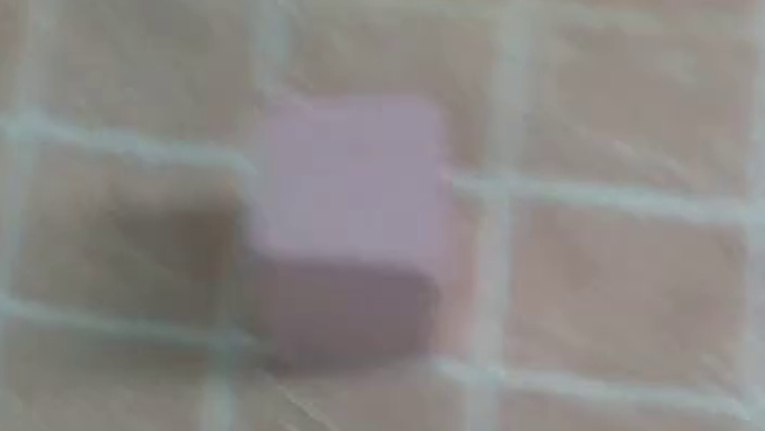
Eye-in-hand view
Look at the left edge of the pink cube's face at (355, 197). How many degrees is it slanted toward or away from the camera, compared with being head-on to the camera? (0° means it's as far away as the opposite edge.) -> toward by 2°
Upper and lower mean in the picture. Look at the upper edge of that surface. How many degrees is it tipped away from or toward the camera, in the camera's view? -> away by 31°
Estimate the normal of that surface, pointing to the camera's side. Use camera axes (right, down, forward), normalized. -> x=0.04, y=-0.50, z=-0.86
